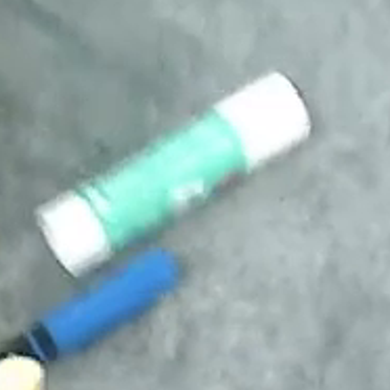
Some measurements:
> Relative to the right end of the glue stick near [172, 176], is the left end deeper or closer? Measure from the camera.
Closer
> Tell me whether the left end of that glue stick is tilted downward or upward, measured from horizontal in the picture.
Down
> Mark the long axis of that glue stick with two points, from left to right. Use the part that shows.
[52, 251] and [300, 97]
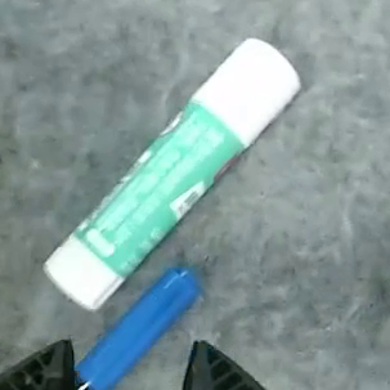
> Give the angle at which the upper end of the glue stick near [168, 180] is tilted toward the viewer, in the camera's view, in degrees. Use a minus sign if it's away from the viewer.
-8
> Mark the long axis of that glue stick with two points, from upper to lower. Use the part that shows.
[280, 53] and [66, 296]
